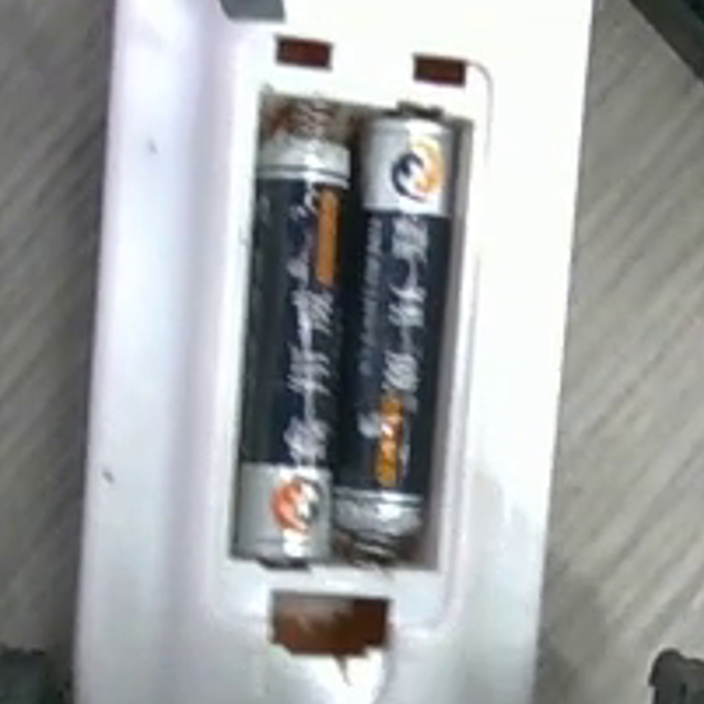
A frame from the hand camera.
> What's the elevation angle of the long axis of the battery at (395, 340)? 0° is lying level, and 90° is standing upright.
3 degrees
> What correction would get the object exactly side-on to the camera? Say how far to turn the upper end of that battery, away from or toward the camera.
turn it away from the camera by 1 degree
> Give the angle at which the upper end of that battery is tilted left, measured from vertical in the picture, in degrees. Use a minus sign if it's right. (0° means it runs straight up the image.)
-6
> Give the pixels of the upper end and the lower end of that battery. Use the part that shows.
(419, 113) and (373, 559)
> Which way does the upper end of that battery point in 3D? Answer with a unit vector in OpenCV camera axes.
(0.10, -0.99, -0.03)
